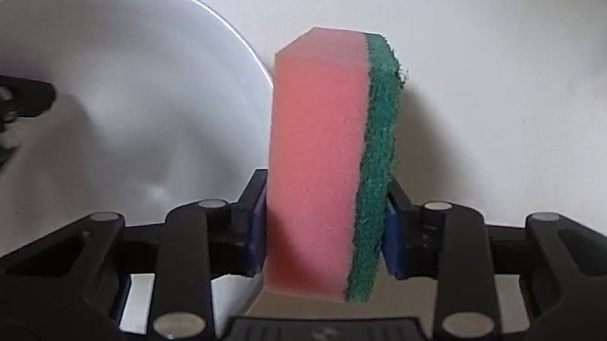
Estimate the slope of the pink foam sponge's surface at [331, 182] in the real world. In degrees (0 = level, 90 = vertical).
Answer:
36 deg
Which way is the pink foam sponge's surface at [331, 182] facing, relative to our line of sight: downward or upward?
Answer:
Down
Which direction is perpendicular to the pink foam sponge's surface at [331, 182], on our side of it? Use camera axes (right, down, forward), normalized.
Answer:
[-0.10, 0.31, -0.95]
